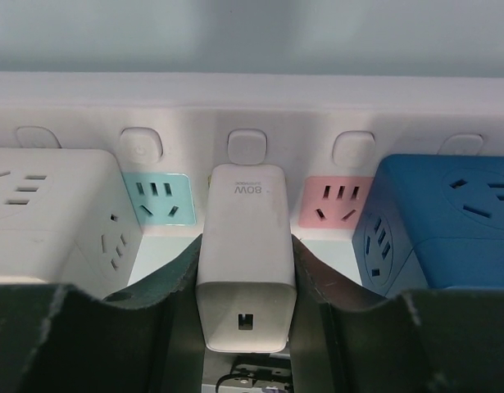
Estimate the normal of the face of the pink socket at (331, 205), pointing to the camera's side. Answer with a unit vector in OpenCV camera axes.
(-0.03, 0.69, -0.72)
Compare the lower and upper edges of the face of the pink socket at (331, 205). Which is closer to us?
the upper edge
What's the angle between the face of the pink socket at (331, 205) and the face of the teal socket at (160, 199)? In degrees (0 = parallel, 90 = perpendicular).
1°
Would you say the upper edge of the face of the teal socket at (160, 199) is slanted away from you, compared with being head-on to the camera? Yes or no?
no
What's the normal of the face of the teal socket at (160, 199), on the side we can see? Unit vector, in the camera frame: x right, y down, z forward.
(-0.02, 0.68, -0.73)
